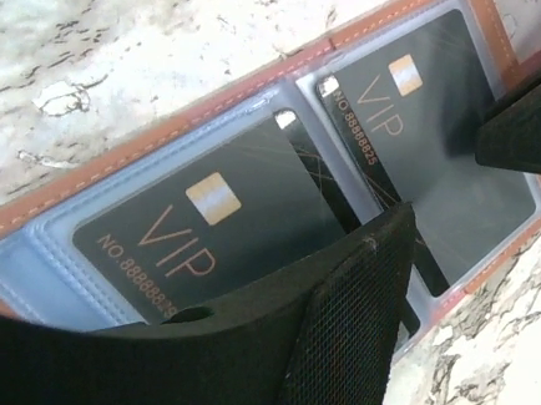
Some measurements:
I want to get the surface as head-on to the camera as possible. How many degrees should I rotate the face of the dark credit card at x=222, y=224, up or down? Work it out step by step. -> Normal (right, down, forward): [0.31, 0.19, -0.93]
Result: turn it up by 13°
